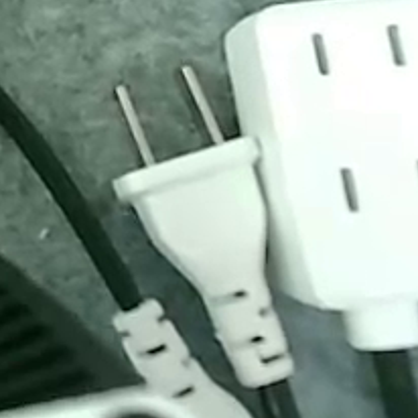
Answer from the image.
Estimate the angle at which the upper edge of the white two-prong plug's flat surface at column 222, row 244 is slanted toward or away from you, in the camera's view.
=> 9 degrees toward me
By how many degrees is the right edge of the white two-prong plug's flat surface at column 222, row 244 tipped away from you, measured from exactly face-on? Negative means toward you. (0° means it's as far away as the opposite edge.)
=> 19
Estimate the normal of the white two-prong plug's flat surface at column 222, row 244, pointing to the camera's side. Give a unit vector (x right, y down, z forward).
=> x=0.31, y=0.11, z=-0.94
